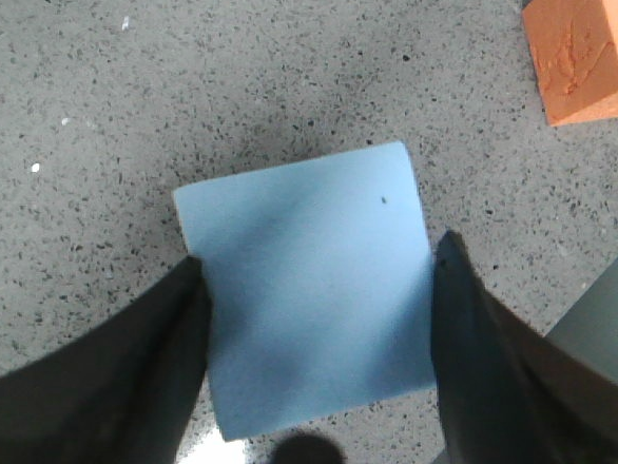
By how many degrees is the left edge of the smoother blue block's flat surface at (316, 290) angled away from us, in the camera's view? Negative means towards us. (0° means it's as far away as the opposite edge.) -5
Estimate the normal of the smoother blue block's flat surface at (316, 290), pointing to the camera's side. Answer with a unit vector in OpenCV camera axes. [0.07, -0.02, -1.00]
